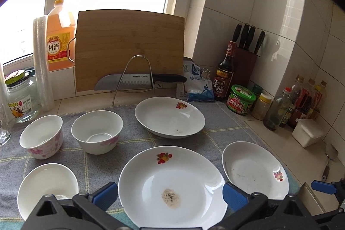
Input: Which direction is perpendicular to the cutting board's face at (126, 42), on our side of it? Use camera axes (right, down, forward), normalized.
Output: [0.49, 0.23, -0.84]
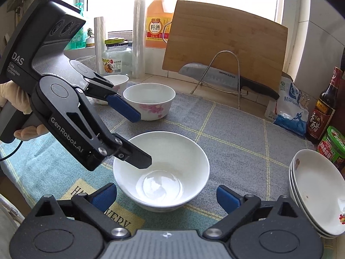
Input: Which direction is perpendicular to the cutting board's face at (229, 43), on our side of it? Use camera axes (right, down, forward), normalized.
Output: [-0.28, 0.25, -0.93]
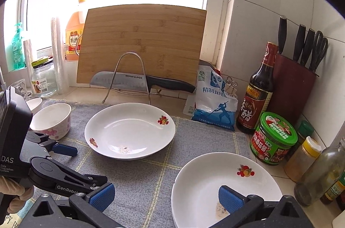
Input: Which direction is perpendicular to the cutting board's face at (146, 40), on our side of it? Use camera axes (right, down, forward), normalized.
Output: [-0.06, 0.20, -0.98]
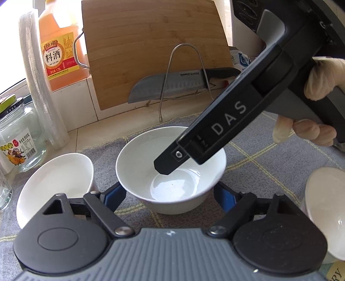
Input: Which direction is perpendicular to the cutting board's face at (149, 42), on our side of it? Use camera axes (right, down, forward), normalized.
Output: [0.45, 0.18, -0.88]
